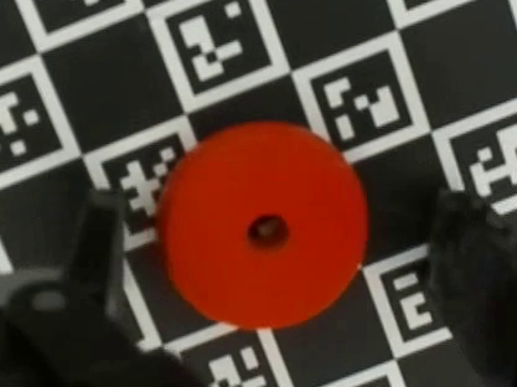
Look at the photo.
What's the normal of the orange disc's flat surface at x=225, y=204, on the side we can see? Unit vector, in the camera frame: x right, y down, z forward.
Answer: x=0.17, y=0.26, z=-0.95
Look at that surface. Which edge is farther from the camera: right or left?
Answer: the right edge
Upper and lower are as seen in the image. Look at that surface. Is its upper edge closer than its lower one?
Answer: yes
